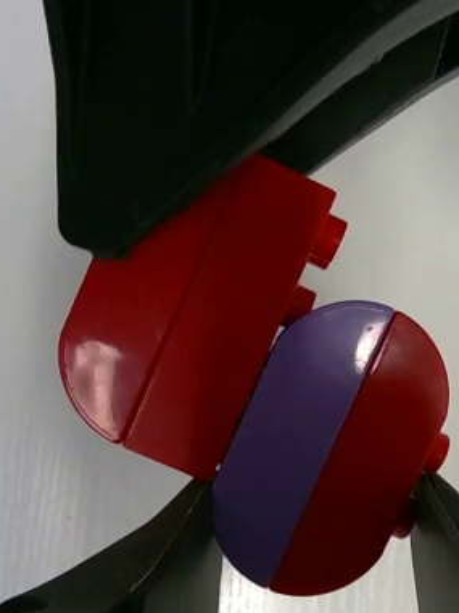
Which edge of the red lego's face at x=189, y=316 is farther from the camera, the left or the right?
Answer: Left
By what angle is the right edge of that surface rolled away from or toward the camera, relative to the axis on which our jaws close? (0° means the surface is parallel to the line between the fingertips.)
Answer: 4 degrees away
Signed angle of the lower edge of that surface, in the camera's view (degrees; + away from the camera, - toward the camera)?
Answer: -2
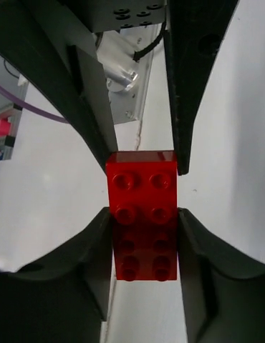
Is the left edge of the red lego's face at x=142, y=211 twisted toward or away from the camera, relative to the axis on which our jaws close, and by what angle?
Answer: 3 degrees away
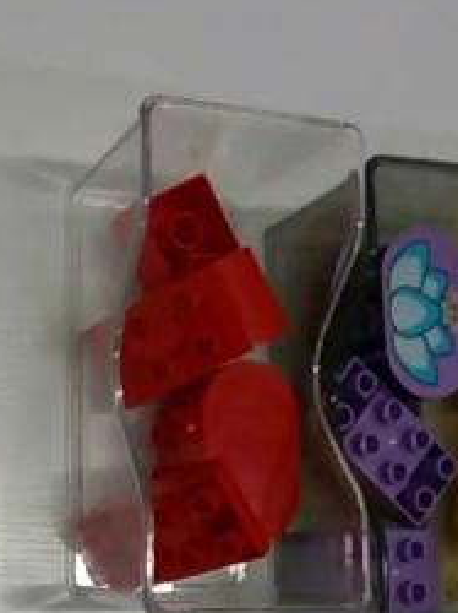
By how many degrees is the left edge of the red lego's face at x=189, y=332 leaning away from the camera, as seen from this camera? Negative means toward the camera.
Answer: -4
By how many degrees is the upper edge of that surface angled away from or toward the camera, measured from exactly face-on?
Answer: 7 degrees toward
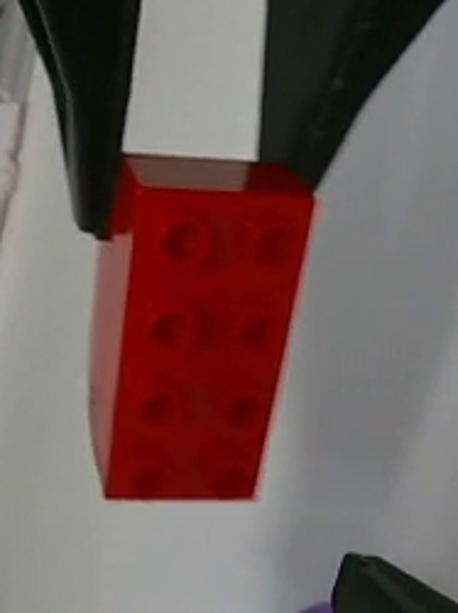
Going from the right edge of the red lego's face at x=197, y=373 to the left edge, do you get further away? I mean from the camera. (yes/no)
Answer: No
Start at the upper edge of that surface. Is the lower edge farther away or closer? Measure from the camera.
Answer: Farther away
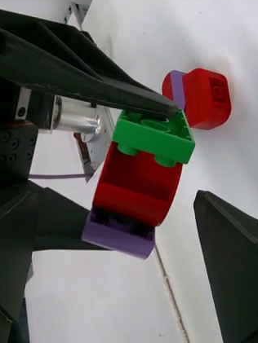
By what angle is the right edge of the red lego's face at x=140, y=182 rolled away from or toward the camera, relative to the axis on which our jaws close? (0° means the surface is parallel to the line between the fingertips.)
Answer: 3 degrees toward
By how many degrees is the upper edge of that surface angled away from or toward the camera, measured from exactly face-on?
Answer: 11 degrees toward
